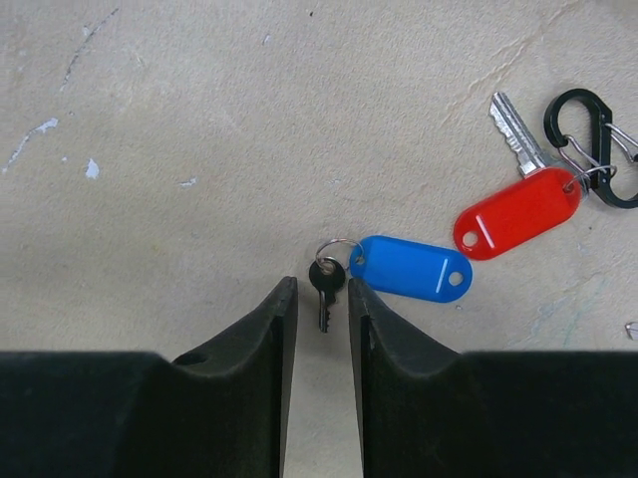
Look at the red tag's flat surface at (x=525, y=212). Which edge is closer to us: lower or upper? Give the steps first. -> Normal (right, down, forward): x=-0.09, y=0.20, z=-0.98
Result: upper
